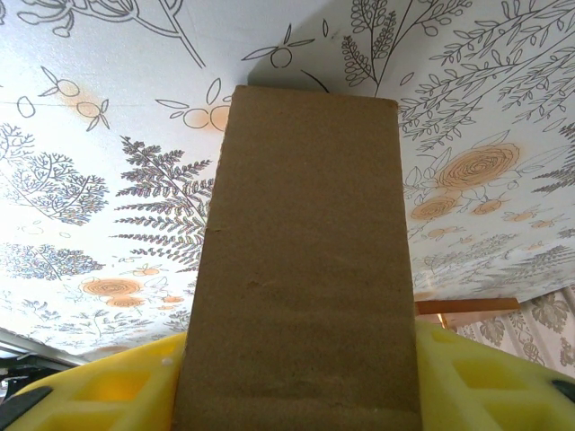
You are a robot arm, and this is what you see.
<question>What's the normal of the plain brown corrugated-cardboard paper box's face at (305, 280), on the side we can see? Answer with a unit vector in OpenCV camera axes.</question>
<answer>(0.07, -0.37, -0.93)</answer>
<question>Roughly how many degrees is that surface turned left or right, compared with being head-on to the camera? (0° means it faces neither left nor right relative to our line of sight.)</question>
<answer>7° right</answer>
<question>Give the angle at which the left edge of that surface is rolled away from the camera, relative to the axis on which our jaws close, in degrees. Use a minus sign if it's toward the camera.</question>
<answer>-5</answer>
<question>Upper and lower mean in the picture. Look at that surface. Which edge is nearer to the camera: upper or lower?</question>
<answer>The lower edge</answer>
